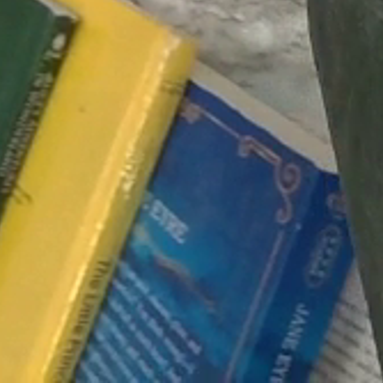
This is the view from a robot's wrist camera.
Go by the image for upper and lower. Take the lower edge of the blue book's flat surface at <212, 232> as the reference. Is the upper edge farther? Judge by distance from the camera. yep
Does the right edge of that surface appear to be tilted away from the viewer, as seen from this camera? nope
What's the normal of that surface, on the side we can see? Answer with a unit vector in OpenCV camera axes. (-0.78, -0.16, -0.60)
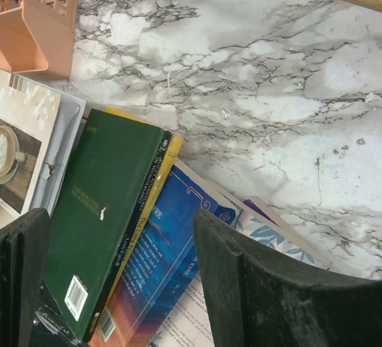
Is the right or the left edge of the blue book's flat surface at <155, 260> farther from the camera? left
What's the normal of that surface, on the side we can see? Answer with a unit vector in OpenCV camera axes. (-0.64, -0.24, -0.73)
